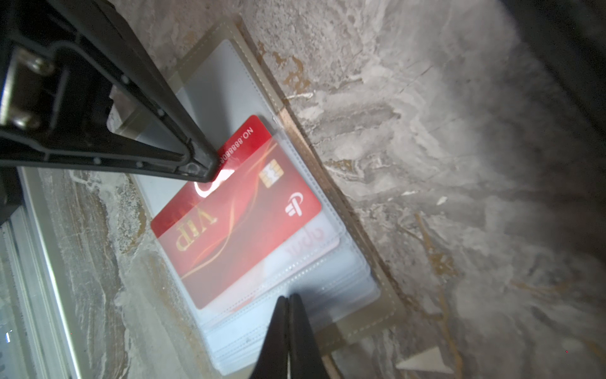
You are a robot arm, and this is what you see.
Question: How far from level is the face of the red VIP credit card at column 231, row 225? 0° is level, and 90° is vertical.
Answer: 2 degrees

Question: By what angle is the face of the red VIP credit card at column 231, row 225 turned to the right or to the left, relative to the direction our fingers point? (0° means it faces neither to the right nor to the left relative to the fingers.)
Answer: 20 degrees left

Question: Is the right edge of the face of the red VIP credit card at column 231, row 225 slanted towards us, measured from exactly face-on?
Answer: Yes

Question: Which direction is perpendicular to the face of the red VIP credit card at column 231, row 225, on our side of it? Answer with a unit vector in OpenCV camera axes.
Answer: x=-0.24, y=0.01, z=-0.97

